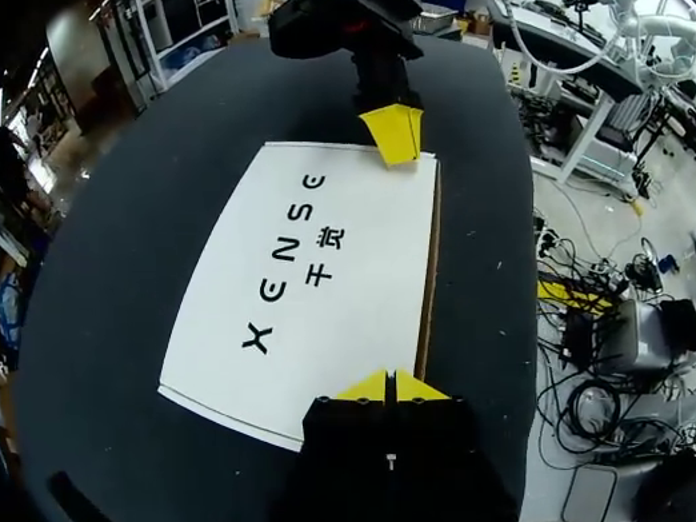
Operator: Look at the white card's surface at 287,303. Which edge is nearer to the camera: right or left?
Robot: right
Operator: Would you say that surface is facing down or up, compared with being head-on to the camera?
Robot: up
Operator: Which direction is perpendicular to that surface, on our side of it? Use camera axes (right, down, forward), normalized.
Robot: [-0.12, -0.49, -0.87]
